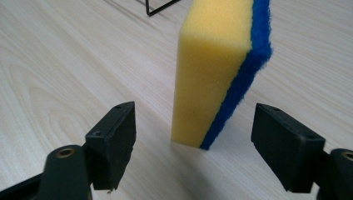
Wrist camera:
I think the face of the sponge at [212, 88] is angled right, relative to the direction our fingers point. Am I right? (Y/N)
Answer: N
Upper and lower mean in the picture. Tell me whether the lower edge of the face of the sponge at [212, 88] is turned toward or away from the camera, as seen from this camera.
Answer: away from the camera
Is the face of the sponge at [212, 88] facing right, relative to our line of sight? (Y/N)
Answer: N
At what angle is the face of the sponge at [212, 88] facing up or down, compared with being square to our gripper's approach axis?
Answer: down by 38 deg
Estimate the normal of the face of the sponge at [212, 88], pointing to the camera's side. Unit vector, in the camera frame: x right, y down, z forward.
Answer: (-0.23, 0.81, -0.55)
